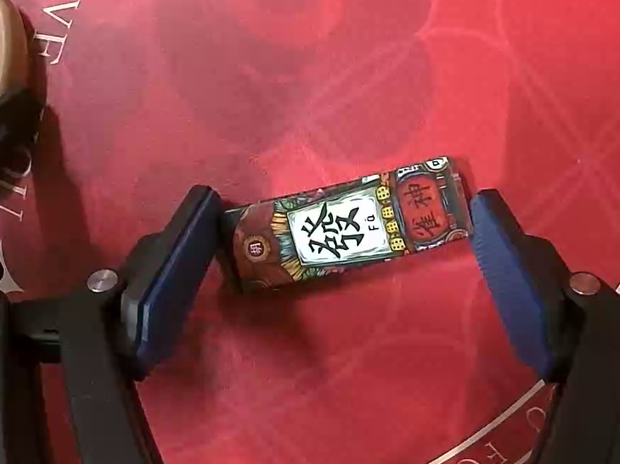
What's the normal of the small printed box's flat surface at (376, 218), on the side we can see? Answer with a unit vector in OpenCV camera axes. [-0.06, 0.08, -0.99]
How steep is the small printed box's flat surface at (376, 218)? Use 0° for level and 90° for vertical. 2 degrees
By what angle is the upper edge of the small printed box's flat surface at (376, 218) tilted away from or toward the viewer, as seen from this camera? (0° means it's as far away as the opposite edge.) toward by 3 degrees
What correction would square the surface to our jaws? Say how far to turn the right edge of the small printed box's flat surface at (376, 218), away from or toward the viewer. turn it toward the viewer by 1 degree
